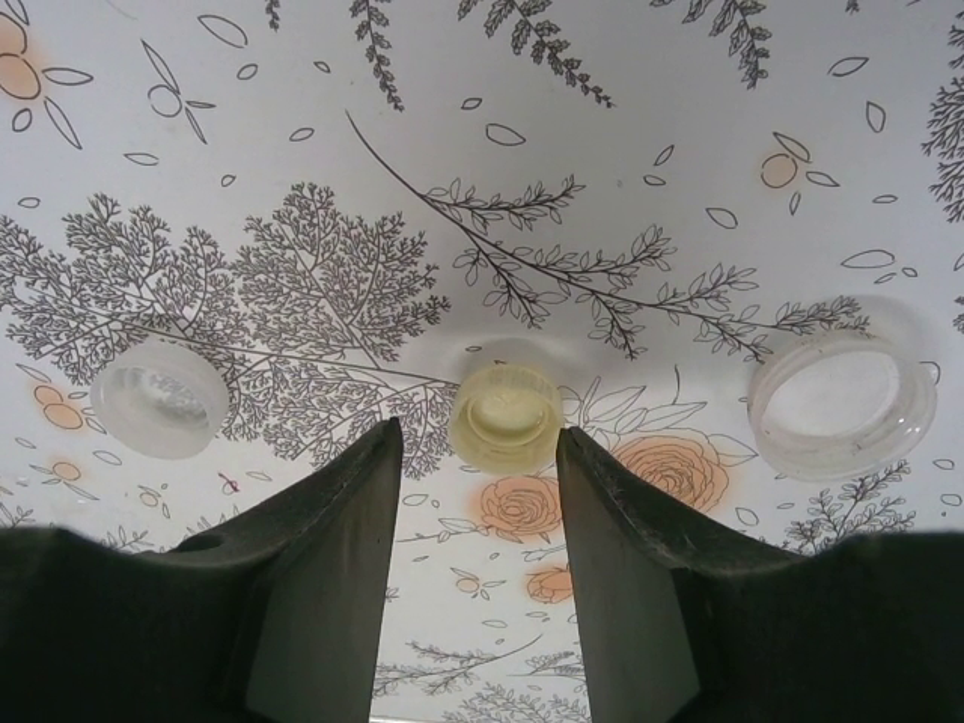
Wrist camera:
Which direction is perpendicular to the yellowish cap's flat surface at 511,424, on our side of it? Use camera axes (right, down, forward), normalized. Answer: [-0.15, 0.30, -0.94]
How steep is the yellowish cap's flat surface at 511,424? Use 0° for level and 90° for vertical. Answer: 16 degrees.
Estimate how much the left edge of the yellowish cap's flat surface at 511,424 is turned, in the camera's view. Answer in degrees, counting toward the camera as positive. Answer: -7
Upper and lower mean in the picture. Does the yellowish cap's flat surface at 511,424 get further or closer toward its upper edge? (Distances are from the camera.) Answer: Closer.
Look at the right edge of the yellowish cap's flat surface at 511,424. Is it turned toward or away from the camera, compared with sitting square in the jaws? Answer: Toward.
